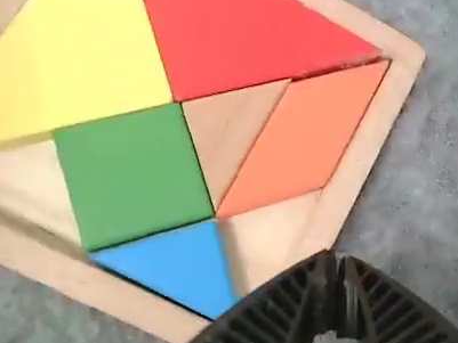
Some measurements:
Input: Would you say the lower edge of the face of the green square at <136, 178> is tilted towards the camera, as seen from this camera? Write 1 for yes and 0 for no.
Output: 1
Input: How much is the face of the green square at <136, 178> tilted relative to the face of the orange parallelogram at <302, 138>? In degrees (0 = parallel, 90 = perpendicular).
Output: 4°.
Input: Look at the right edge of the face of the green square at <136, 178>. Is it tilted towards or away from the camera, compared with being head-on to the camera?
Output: Towards the camera.
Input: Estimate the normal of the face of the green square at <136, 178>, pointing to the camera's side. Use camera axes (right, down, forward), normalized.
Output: [-0.07, -0.17, -0.98]
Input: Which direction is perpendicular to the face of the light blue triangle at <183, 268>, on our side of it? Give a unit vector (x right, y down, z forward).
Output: [-0.02, -0.16, -0.99]
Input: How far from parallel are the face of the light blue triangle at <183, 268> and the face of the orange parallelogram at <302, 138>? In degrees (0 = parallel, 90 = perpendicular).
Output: 2°.
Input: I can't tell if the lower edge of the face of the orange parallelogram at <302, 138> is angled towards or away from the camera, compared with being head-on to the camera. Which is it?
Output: Towards the camera.
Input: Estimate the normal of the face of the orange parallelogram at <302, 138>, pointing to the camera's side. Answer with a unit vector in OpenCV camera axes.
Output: [-0.01, -0.19, -0.98]
